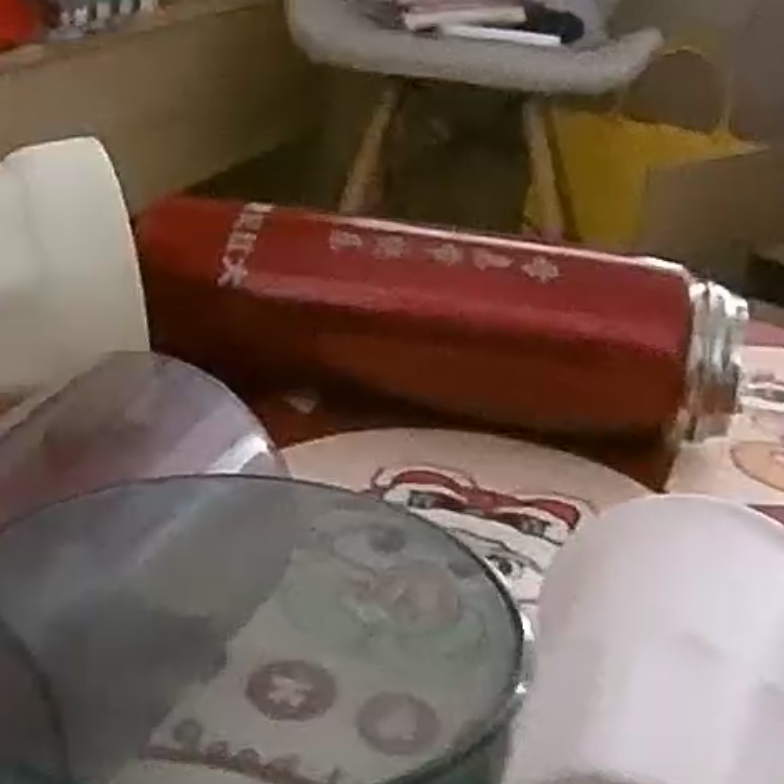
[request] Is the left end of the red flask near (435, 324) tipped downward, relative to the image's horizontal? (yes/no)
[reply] No.
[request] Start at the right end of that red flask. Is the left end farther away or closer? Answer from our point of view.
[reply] Farther away.
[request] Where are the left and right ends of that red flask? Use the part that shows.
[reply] (128, 280) and (739, 379)
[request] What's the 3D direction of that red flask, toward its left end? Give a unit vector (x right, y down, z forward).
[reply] [-0.97, -0.16, 0.16]
